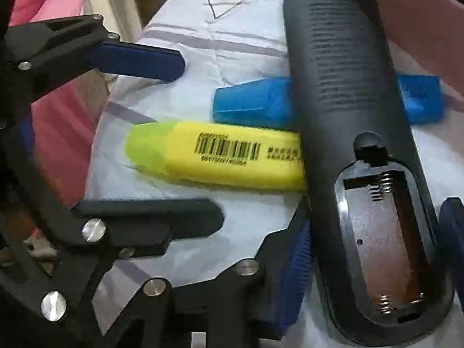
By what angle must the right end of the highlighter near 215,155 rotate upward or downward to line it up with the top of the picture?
Turn it upward by 6 degrees
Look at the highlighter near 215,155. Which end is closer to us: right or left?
The right end
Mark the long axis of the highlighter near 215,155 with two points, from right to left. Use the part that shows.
306,164 and 125,145
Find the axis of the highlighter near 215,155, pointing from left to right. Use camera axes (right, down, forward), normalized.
x=0.92, y=0.09, z=-0.38
